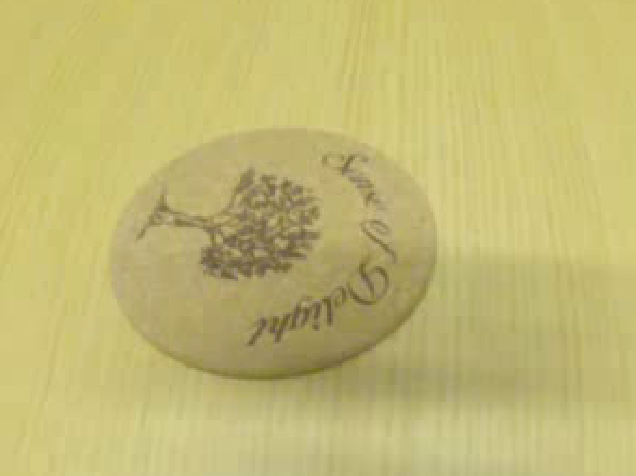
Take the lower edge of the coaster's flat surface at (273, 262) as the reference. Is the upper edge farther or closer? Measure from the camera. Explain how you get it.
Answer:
Normal (right, down, forward): [-0.02, -0.56, -0.83]
Result: farther
